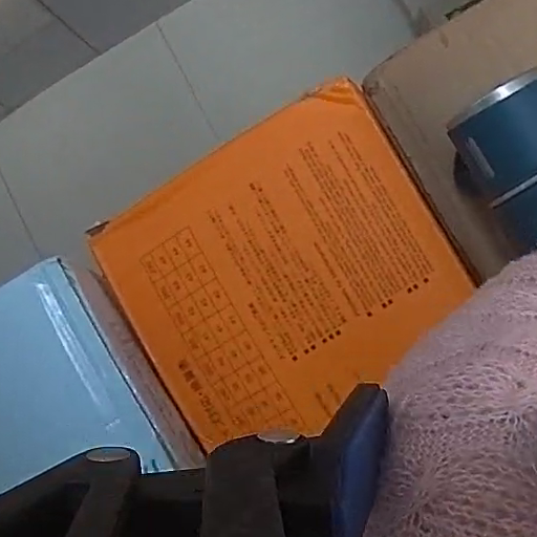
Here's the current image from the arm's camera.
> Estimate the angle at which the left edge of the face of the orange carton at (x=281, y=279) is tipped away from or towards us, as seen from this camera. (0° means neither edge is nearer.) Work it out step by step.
Normal (right, down, forward): x=-0.26, y=0.07, z=-0.96
Result: away by 14 deg
